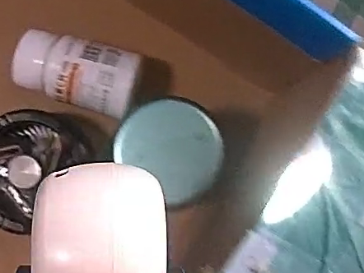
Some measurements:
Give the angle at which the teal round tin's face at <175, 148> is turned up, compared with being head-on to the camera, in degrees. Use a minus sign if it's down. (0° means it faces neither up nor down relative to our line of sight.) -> 2
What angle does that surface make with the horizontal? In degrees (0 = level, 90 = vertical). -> 1 degree
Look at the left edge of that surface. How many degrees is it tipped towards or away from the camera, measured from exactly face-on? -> Towards by 1 degree
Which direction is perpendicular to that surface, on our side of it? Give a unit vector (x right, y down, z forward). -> [0.03, -0.06, -1.00]
